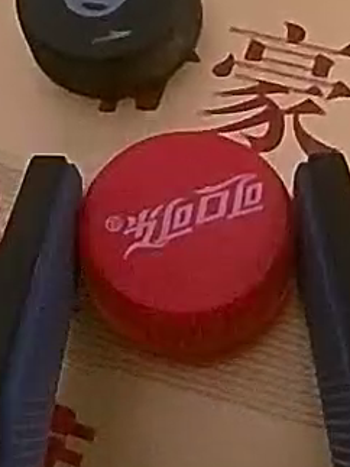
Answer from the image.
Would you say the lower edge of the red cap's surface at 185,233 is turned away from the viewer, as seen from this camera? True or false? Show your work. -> Normal (right, down, forward): x=-0.06, y=-0.40, z=-0.92
Result: false
